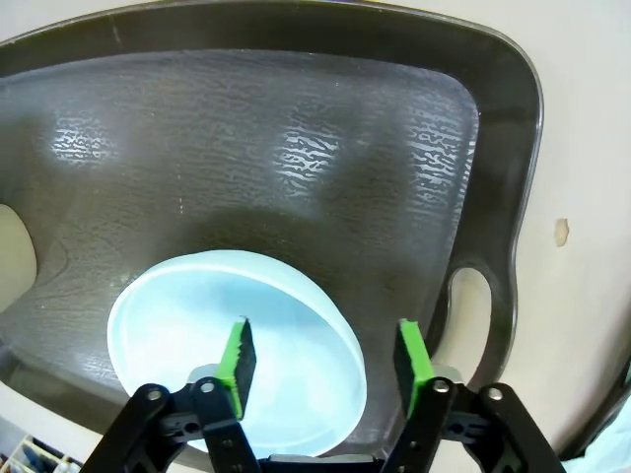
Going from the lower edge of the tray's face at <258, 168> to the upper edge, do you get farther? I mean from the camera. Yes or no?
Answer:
No
